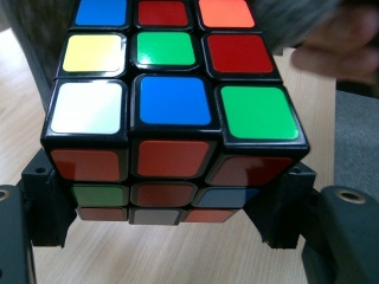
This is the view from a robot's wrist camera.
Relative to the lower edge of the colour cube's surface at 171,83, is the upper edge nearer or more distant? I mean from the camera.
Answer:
more distant
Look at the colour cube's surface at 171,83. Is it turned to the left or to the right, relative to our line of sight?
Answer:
right
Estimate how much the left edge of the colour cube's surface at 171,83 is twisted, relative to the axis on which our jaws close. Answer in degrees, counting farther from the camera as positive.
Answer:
1
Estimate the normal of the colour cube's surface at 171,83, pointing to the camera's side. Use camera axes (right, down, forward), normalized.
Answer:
(0.18, -0.47, -0.86)
